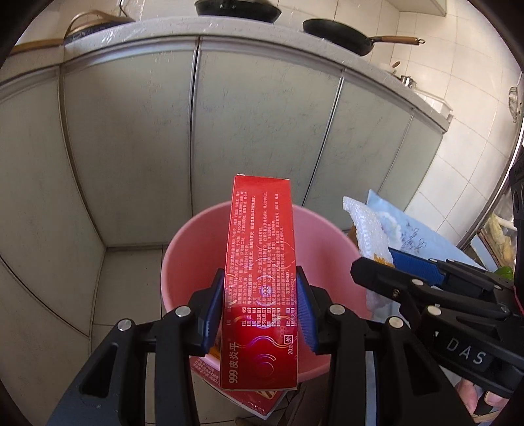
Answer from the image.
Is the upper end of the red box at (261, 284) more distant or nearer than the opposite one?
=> more distant
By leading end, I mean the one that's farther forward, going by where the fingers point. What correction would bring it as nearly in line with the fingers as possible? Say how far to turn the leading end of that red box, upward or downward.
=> turn it 46 deg down
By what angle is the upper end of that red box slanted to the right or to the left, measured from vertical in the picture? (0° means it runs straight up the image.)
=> 1 deg left
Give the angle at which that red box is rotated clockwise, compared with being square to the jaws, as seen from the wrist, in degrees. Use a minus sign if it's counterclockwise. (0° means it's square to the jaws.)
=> -1
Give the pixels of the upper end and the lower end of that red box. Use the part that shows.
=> (260, 175) and (262, 391)
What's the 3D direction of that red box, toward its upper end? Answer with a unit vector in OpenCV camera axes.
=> [-0.01, -0.85, 0.52]
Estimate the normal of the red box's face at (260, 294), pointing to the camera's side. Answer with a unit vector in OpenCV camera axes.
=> [0.10, -0.52, -0.85]
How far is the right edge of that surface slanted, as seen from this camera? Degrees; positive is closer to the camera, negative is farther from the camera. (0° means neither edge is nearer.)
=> -6
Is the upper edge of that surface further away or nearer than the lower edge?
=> further away
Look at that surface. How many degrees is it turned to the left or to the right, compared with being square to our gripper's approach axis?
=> 6 deg right
